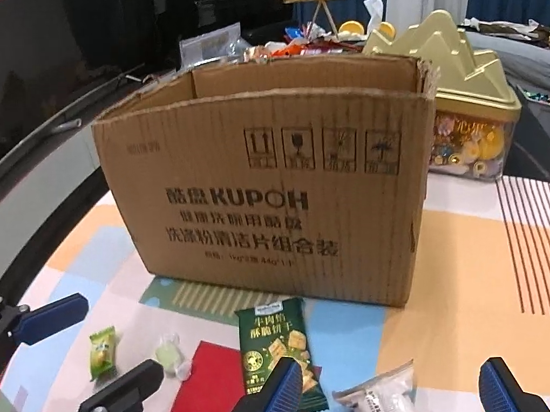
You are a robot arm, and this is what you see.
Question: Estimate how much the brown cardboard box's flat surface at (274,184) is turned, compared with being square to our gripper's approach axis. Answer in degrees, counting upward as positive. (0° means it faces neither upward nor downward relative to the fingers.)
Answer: -31

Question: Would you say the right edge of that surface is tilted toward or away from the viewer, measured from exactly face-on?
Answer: Toward

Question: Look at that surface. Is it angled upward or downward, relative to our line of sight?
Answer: Down

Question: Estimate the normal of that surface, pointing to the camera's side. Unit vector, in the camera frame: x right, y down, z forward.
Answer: (-0.35, 0.57, -0.75)

